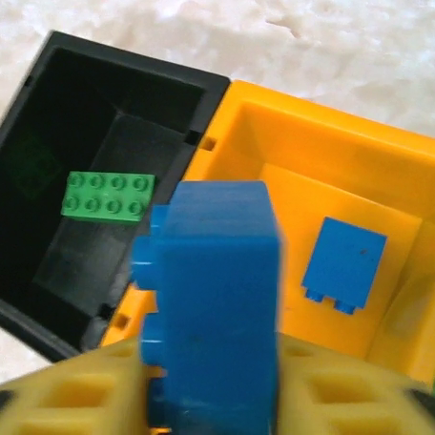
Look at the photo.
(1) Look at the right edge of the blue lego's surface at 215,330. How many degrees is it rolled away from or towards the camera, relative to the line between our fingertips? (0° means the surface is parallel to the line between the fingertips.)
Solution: 3° towards
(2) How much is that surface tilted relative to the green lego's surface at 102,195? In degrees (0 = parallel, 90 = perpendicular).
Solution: 34°
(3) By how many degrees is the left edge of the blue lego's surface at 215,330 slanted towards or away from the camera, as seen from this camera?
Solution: 2° away
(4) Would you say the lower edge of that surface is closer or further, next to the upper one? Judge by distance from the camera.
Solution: further
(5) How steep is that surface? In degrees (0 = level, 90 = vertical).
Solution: 35°
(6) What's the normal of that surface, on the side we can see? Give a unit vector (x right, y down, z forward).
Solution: (-0.02, 0.34, -0.94)
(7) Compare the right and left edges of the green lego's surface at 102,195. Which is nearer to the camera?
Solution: right
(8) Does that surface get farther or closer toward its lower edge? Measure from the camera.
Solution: closer
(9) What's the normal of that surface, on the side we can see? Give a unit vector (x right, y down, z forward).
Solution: (-0.24, -0.21, -0.95)
